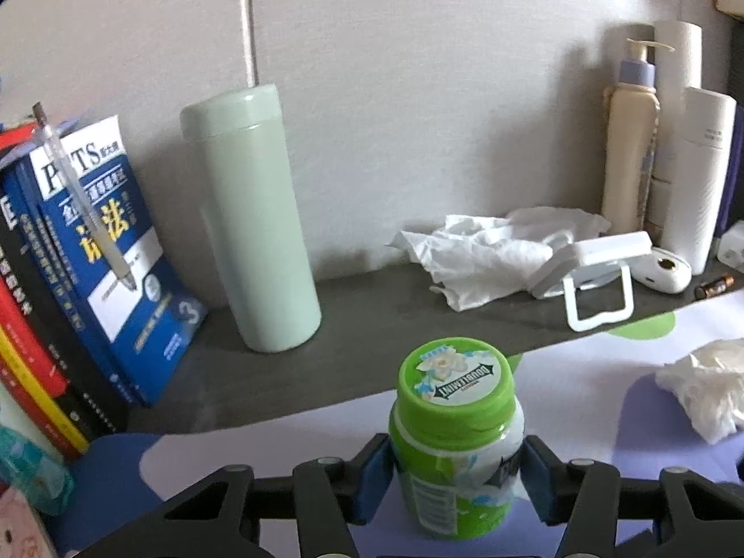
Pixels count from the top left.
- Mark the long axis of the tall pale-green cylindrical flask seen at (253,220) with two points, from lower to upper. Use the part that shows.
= (284,350) and (234,91)
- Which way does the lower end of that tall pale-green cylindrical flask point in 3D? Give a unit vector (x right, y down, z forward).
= [0.09, 0.87, 0.49]
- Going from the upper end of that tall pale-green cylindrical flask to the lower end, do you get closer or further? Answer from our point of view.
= Further.
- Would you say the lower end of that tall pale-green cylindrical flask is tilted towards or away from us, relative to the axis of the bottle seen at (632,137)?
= Away.
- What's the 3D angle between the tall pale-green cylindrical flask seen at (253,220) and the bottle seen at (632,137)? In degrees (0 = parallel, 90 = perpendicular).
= 10 deg.
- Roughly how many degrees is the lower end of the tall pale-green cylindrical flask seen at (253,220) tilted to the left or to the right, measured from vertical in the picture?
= Right by 11 deg.
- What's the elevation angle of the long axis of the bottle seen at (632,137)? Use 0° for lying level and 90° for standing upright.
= 79 deg.
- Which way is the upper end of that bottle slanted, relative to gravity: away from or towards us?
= Away.
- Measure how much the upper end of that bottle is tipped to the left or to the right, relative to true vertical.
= 0 deg.
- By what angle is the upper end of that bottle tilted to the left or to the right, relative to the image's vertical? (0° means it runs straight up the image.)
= Right by 5 deg.
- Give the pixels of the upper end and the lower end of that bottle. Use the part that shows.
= (637,39) and (620,236)
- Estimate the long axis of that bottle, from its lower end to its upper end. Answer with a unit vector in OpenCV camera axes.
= [-0.05, -0.94, -0.33]
